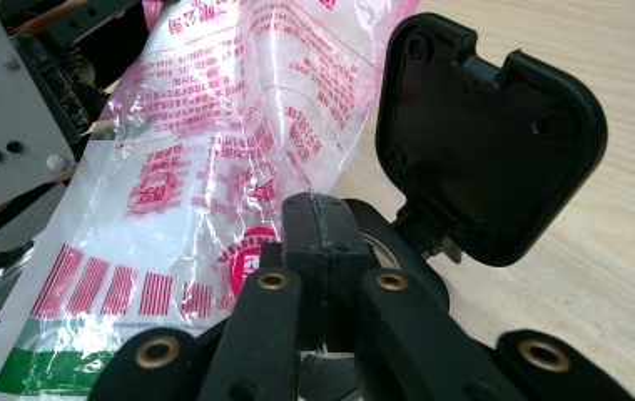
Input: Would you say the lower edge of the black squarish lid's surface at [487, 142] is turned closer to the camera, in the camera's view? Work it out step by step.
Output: Normal (right, down, forward): [-0.86, 0.42, -0.30]
Result: No
